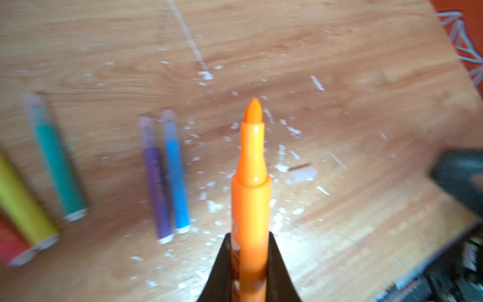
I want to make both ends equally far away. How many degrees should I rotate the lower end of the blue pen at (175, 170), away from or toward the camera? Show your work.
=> Ends: lower (183, 233); upper (167, 109)
Axis, upper to lower (right, down, forward): [0.21, 0.97, -0.15]
Result: turn it 8° away from the camera
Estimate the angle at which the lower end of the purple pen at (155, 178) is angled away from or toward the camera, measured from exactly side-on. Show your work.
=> Ends: lower (166, 243); upper (145, 116)
Axis, upper to lower (right, down, forward): [0.27, 0.95, -0.16]
Result: 8° toward the camera
